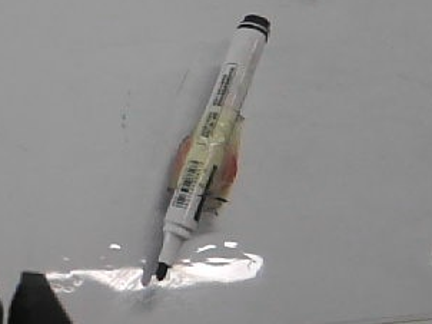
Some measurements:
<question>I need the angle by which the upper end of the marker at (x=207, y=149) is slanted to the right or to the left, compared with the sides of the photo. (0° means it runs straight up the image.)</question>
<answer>Right by 21°</answer>
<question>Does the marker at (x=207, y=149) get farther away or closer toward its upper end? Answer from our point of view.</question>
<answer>Farther away</answer>
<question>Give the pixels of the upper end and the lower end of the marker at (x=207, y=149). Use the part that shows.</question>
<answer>(x=259, y=16) and (x=157, y=278)</answer>
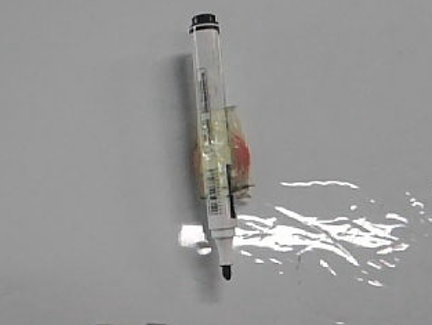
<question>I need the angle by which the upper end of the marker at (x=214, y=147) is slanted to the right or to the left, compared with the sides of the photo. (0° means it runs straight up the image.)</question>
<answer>Left by 5°</answer>
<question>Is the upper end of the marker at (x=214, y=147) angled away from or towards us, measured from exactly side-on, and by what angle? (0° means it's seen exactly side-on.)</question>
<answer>Away by 6°</answer>
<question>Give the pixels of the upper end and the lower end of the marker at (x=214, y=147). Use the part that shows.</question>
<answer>(x=203, y=14) and (x=226, y=278)</answer>
